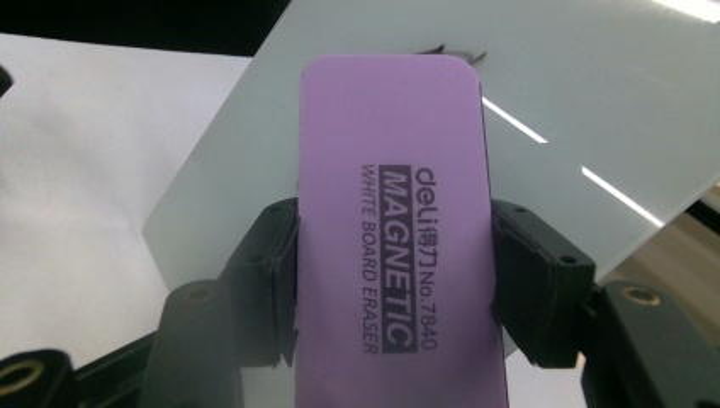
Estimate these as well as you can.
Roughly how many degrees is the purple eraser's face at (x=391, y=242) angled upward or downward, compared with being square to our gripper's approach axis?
27 degrees up

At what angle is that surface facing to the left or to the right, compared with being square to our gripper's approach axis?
1 degree left

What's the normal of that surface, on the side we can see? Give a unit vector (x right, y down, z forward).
(0.00, -0.15, -0.99)

